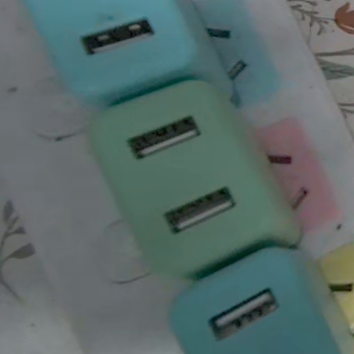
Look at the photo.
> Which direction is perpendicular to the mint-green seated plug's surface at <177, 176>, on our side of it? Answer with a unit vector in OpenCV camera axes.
[-0.26, -0.17, -0.95]
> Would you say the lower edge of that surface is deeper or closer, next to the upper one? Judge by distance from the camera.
Closer
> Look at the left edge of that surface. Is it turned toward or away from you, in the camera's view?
Away
